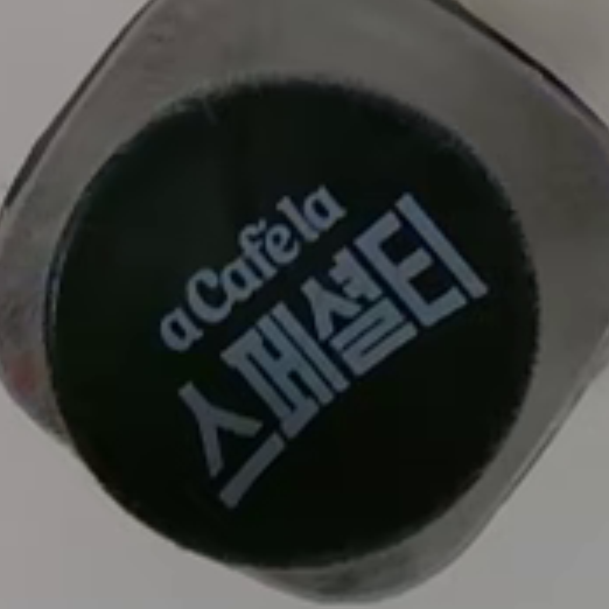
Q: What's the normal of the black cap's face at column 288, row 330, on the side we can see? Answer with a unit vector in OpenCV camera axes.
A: x=-0.06, y=0.10, z=-0.99
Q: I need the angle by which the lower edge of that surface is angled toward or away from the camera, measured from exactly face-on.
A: Away by 7 deg
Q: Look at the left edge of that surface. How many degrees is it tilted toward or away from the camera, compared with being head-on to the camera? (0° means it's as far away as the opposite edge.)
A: Away by 4 deg
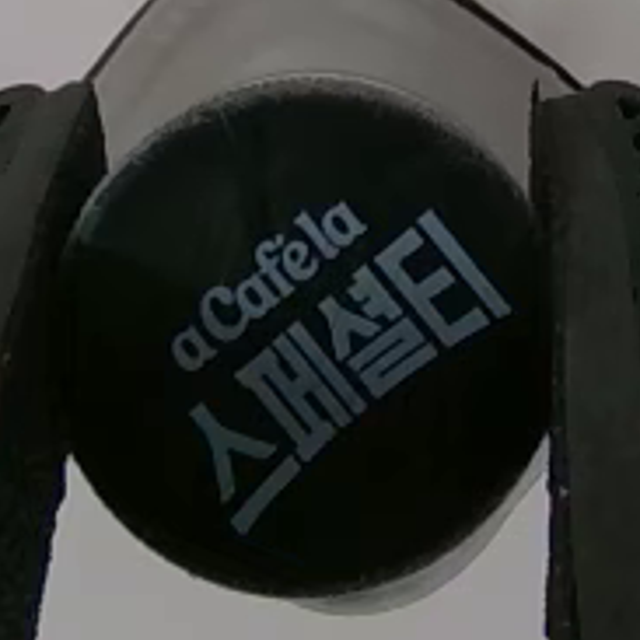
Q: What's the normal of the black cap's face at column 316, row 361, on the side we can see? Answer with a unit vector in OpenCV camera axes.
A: x=-0.08, y=0.30, z=-0.95
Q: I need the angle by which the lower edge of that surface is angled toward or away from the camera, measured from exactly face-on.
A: Away by 19 deg
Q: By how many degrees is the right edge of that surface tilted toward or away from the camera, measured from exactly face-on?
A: Toward by 5 deg
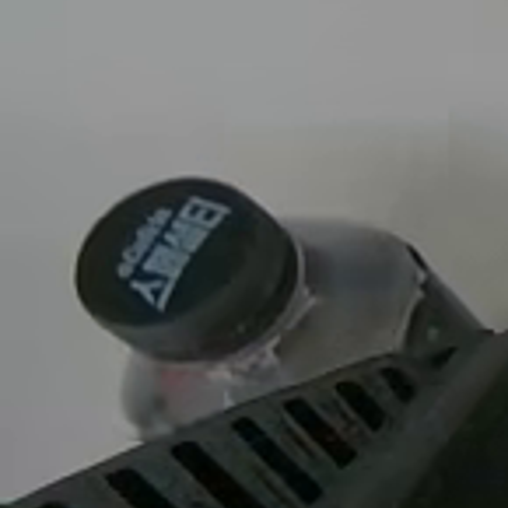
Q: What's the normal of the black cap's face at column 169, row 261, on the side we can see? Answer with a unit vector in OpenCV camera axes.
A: x=-0.44, y=-0.44, z=-0.78
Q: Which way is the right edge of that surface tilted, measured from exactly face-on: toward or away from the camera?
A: Toward
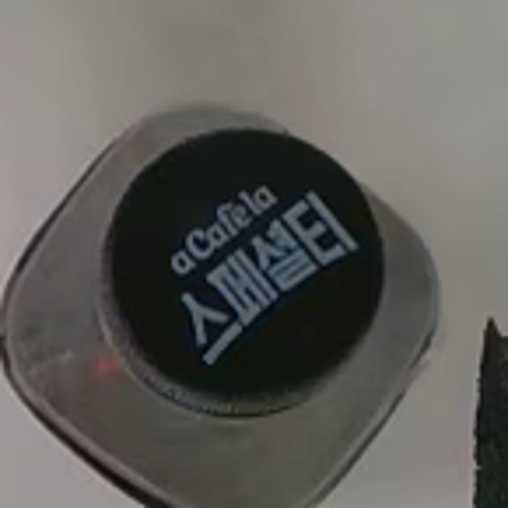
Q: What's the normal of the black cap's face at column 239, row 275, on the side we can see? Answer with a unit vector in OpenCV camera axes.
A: x=0.09, y=-0.18, z=-0.98
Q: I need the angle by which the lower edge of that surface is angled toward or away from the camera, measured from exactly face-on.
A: Toward by 9 deg
